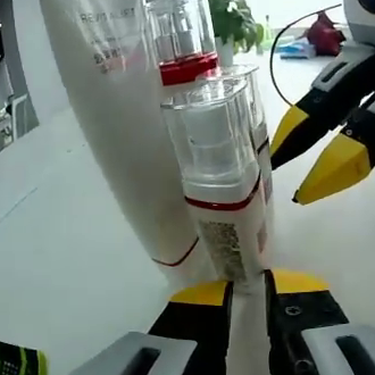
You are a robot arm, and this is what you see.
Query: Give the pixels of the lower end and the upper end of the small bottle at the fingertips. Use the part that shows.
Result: (244, 282) and (202, 82)
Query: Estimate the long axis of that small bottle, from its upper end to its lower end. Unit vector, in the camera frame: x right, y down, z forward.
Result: x=0.24, y=0.83, z=0.51
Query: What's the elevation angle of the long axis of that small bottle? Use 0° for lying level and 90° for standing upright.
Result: 86 deg
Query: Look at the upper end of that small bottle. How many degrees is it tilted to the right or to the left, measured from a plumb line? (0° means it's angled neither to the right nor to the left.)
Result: 0 deg
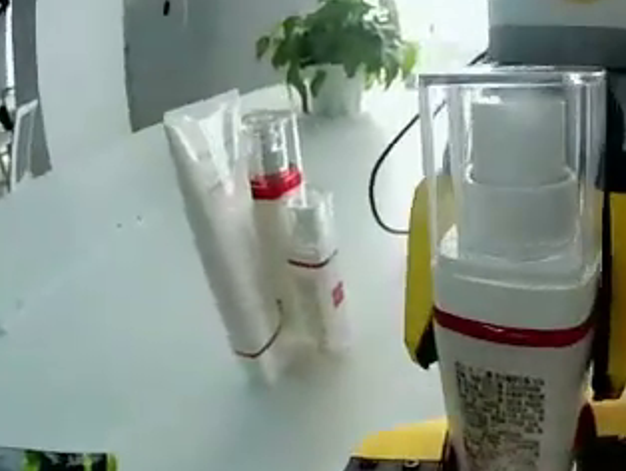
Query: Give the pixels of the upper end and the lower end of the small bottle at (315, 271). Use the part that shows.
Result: (307, 188) and (329, 353)
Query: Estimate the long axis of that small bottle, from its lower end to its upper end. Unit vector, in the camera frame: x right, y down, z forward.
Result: x=-0.10, y=-0.91, z=-0.41
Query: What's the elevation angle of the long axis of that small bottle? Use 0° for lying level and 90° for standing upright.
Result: 86 deg
